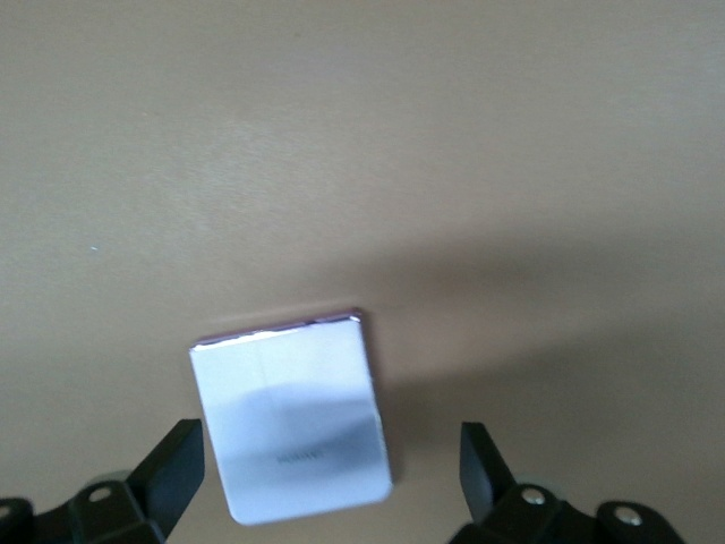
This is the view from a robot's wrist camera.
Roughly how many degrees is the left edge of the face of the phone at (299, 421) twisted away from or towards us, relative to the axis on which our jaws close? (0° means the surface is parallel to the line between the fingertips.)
1 degree away
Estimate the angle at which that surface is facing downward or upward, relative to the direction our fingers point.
1 degree up
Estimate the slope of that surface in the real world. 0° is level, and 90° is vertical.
2 degrees
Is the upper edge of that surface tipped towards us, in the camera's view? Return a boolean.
true
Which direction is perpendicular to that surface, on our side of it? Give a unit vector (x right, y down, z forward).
x=-0.01, y=0.09, z=-1.00
